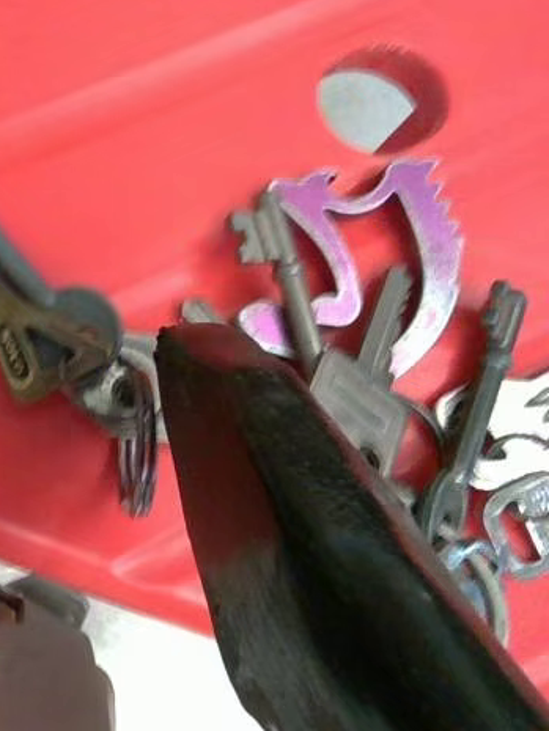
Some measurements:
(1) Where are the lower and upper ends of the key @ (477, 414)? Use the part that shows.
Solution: (436, 541) and (518, 283)
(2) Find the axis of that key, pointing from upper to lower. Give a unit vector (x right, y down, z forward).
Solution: (-0.34, 0.87, -0.34)
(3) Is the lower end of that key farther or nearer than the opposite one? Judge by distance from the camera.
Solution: Nearer.
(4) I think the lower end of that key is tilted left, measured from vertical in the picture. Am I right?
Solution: Yes.
